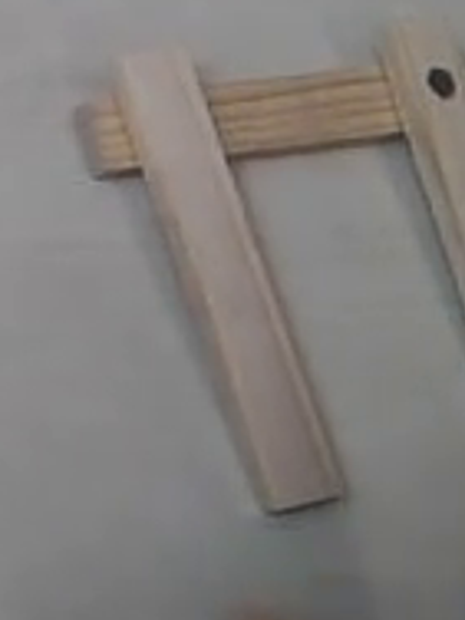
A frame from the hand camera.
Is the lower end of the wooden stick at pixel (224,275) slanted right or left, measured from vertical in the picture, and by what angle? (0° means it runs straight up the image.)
Right by 19 degrees.
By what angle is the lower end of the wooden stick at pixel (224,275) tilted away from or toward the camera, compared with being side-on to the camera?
Toward by 16 degrees.
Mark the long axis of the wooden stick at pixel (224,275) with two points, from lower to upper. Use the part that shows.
(304,507) and (148,52)
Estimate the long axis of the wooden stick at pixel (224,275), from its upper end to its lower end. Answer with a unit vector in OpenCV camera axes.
(0.28, 0.93, -0.24)
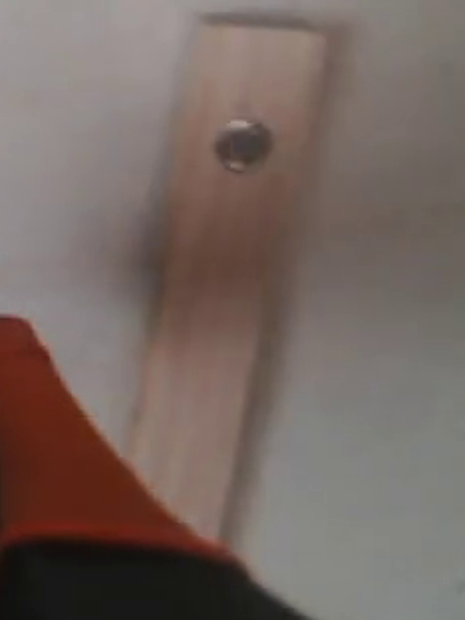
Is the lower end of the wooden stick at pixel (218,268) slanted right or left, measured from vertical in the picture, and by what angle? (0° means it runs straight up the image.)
Left by 9 degrees.
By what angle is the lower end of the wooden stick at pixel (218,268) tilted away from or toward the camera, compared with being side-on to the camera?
Away by 22 degrees.
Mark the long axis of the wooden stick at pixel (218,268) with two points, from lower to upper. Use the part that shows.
(176,527) and (259,23)
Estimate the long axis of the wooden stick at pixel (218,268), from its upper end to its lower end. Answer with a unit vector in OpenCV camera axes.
(-0.17, 0.91, 0.38)
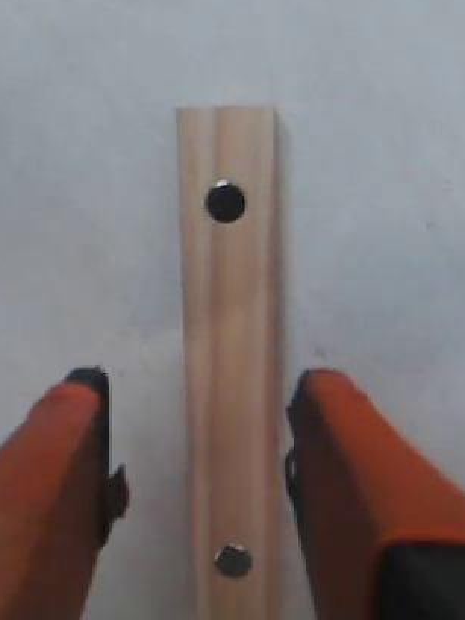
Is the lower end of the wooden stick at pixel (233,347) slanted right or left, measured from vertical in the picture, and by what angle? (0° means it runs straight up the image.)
Right by 2 degrees.
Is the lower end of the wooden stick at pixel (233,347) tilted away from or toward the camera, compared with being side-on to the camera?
Away.
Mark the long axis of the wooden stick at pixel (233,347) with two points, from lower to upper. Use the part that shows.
(240,619) and (226,107)
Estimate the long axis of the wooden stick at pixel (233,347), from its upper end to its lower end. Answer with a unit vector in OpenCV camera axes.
(0.03, 0.96, 0.28)
